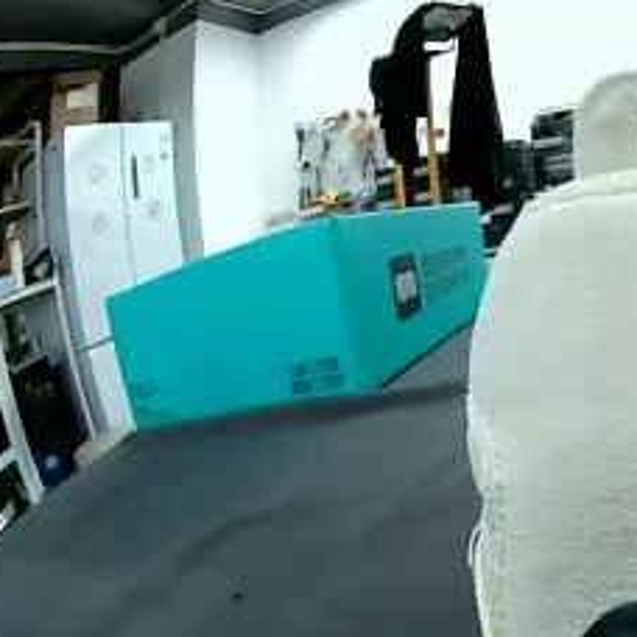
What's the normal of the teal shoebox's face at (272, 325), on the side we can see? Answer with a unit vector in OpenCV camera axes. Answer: (-0.52, 0.21, -0.83)
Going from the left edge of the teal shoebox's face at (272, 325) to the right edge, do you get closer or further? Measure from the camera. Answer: closer
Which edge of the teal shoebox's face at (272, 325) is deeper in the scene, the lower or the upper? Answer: the lower edge
